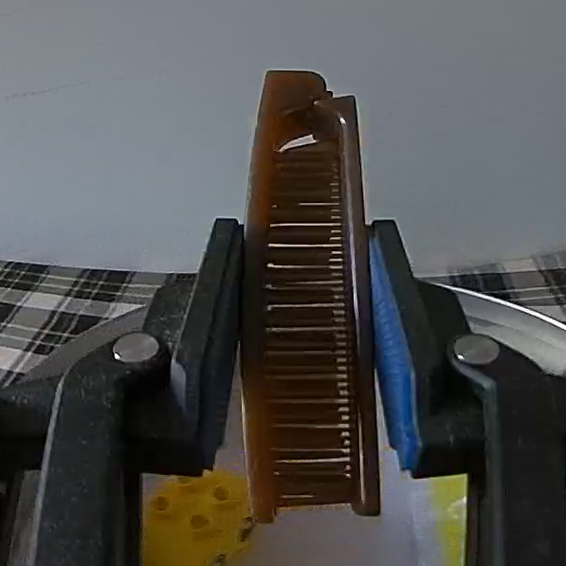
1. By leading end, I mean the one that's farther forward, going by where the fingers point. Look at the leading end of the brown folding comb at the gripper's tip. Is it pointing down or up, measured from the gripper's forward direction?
up
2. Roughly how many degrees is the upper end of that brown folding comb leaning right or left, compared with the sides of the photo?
right by 1°
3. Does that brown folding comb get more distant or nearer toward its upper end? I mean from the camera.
more distant
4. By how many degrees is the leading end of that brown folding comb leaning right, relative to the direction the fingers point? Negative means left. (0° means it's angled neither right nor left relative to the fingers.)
2
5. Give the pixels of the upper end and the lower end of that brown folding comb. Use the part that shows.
(309, 70) and (300, 523)
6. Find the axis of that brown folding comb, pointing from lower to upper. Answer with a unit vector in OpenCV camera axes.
x=0.04, y=-0.93, z=0.37
